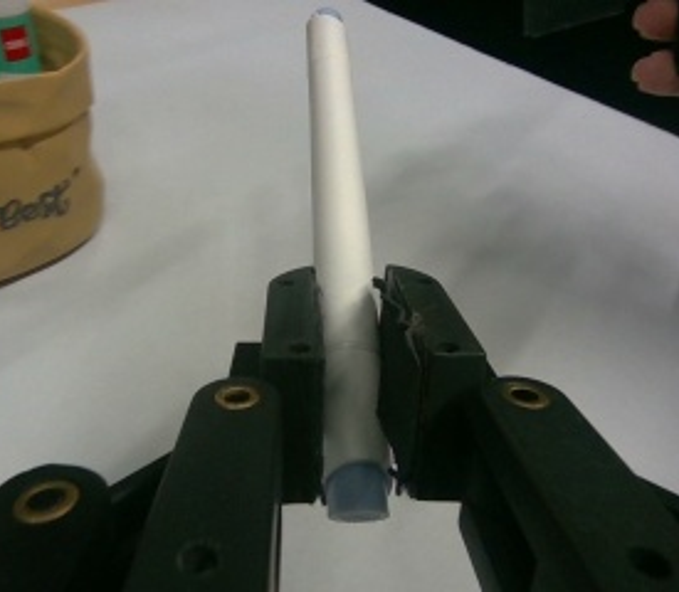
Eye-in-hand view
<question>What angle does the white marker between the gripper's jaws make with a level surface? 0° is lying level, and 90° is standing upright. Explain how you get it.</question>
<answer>Ends: upper (326, 8); lower (358, 521)
Axis, lower to upper (right, down, forward): (-0.05, -0.87, 0.49)
Up: (0.23, -0.69, -0.69)
Result: 14°</answer>
